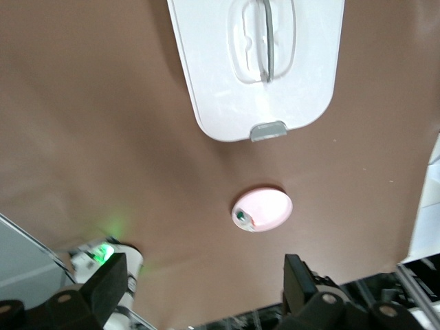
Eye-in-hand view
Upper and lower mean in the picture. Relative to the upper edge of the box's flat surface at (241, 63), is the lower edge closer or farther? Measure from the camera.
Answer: farther
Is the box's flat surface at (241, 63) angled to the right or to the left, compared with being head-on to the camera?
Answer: to the right
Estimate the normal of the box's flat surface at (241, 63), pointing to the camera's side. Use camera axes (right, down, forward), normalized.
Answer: x=0.13, y=0.60, z=-0.79
